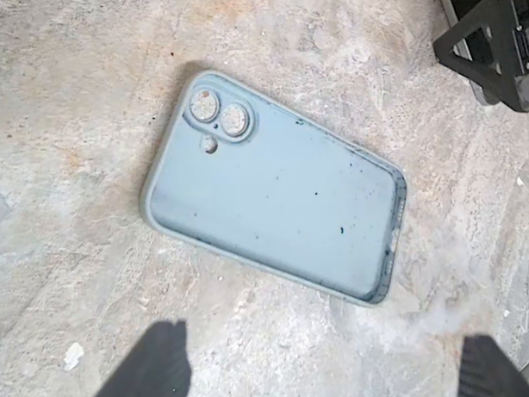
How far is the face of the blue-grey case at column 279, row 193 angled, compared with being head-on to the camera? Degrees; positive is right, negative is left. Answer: 30
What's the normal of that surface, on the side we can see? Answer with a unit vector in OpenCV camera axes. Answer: (0.48, 0.01, -0.88)
